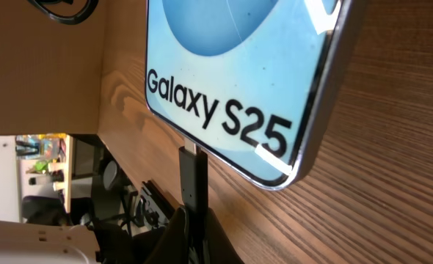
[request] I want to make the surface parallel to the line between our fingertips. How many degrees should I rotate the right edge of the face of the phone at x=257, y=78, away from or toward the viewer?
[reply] Turn it away from the viewer by 52 degrees.
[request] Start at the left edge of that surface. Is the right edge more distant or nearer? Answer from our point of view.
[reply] Nearer.
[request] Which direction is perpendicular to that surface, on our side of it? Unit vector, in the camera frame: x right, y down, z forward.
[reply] [-0.74, 0.12, -0.66]
